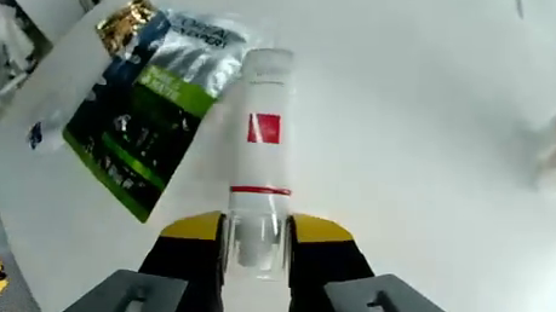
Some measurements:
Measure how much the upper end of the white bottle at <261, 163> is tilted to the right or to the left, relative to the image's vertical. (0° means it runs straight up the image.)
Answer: right by 3°
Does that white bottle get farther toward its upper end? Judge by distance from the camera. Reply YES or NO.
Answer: YES
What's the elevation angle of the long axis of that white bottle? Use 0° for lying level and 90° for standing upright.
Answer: 3°
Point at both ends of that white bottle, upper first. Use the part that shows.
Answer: <267, 49> and <254, 277>
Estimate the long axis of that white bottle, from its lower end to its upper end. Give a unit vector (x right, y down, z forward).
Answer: x=0.03, y=-0.95, z=0.32
